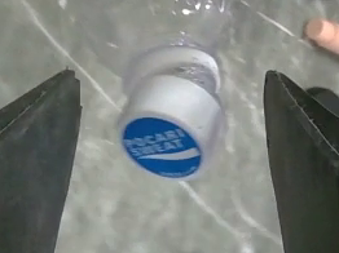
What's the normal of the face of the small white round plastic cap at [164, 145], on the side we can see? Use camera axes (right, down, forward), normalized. [-0.29, 0.72, -0.63]
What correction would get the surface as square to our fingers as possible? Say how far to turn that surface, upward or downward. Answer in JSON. {"turn": "down", "degrees": 14}
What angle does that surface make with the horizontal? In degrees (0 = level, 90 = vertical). 62°
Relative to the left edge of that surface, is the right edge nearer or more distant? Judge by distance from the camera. nearer
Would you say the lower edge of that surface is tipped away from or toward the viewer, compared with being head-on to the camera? away
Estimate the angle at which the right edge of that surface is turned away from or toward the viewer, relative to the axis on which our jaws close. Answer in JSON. {"direction": "toward", "degrees": 15}
